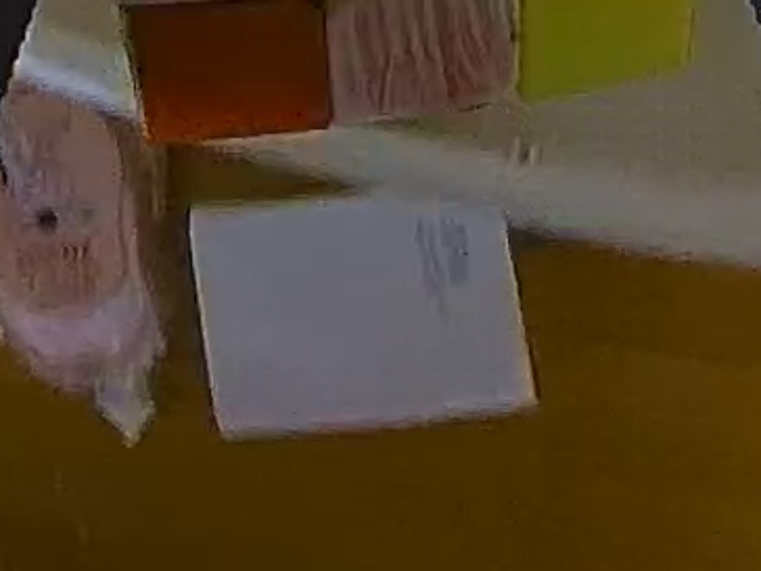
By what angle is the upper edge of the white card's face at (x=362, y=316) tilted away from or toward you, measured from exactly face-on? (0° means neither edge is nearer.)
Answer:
9° toward me
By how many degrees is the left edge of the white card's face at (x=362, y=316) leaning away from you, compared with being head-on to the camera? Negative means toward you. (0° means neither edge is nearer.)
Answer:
7
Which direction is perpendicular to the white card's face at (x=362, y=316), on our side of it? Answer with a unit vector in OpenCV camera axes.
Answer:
x=-0.10, y=0.13, z=-0.99
